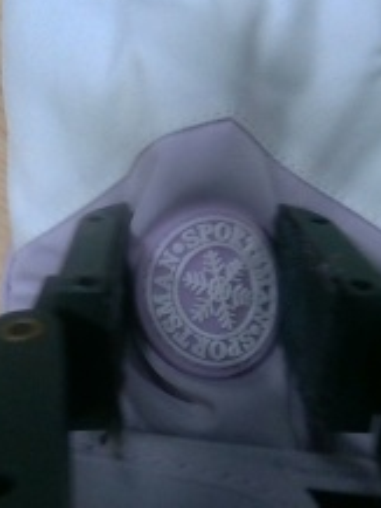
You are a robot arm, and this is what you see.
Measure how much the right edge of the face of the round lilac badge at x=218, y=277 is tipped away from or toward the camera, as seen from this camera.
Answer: Away by 13°.
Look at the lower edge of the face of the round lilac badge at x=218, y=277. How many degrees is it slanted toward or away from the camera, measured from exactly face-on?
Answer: Toward by 3°.
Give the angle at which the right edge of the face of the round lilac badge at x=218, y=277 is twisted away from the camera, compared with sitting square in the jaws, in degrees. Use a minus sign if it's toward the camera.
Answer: 5
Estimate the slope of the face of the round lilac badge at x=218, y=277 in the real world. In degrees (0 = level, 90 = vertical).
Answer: 11°.
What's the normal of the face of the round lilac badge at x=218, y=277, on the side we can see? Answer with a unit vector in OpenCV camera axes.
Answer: [0.18, -0.09, -0.98]
